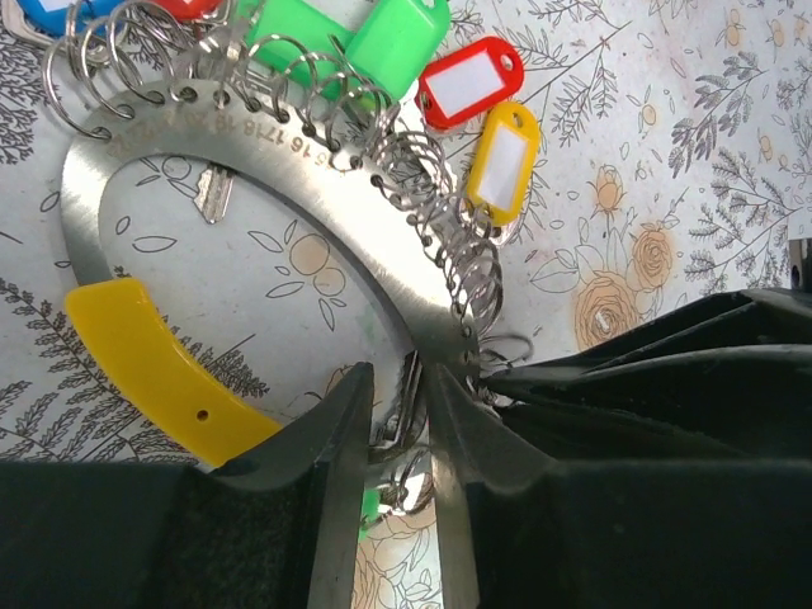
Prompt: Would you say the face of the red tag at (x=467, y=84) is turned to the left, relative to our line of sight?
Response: No

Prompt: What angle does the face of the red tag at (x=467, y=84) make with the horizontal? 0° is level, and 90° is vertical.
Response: 2 degrees

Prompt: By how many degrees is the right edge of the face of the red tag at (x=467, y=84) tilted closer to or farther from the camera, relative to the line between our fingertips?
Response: Farther by 26 degrees

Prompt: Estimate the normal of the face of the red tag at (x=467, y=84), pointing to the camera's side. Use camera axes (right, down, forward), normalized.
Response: (0.44, -0.03, -0.90)

